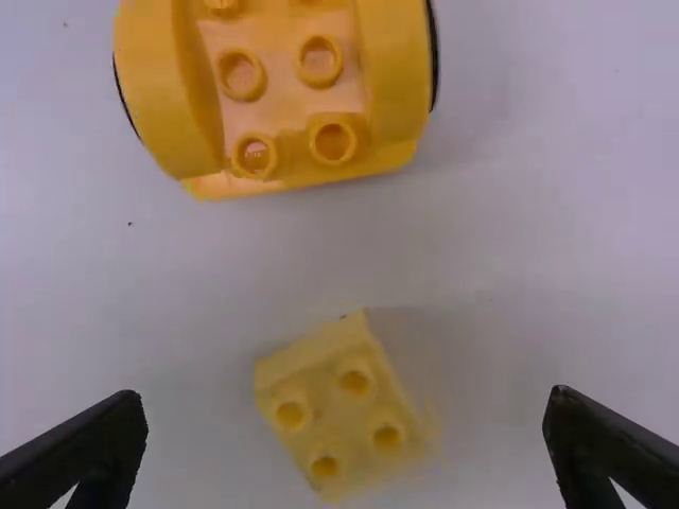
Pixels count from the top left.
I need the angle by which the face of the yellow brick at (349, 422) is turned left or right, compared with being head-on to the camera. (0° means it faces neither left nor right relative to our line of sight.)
6° right
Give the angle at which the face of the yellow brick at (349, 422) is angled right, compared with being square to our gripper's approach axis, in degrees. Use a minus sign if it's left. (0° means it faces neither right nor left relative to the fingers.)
5
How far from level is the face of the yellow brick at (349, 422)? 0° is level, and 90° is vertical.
10°
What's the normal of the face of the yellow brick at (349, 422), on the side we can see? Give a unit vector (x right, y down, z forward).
x=0.07, y=0.04, z=-1.00
